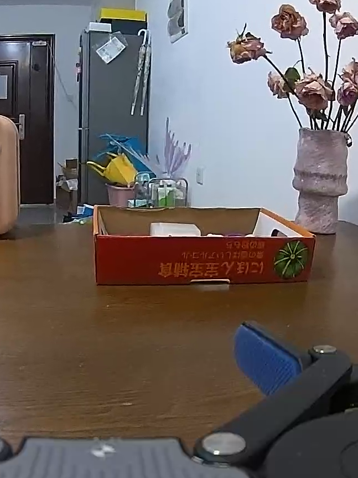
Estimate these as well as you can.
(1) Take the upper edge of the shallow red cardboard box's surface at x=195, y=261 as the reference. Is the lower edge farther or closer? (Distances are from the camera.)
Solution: Farther
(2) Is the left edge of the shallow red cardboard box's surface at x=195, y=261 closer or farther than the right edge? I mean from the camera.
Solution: Closer
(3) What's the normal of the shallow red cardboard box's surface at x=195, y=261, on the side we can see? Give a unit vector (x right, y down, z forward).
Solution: x=0.18, y=0.31, z=-0.93
